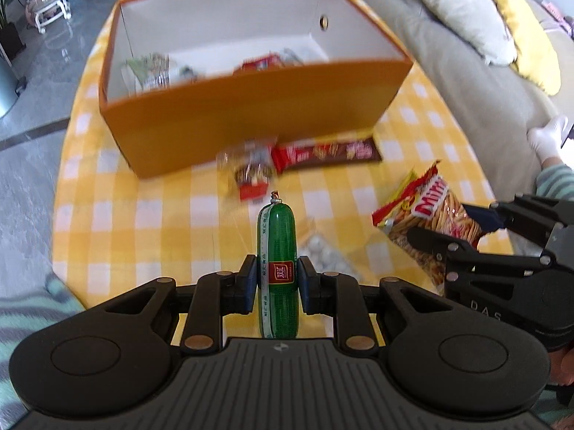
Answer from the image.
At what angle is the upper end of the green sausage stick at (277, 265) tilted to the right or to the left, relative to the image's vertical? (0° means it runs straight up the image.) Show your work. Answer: Ends: upper (276, 191); lower (278, 338)
Result: To the left by 1°.
